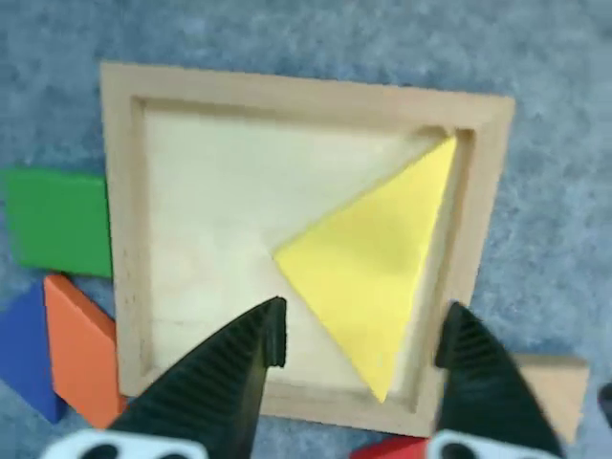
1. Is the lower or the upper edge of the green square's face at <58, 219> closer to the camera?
the upper edge
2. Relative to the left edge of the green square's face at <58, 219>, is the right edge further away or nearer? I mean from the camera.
nearer
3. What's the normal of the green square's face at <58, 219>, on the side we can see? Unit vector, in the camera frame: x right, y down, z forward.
x=-0.08, y=0.31, z=-0.95
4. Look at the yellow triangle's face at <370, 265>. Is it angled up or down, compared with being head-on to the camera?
down
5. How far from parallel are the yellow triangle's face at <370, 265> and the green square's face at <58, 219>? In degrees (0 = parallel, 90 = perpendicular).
1°
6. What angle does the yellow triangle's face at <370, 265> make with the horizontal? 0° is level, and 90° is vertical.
2°
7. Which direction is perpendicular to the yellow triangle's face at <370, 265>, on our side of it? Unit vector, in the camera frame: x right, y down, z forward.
x=-0.10, y=0.32, z=-0.94
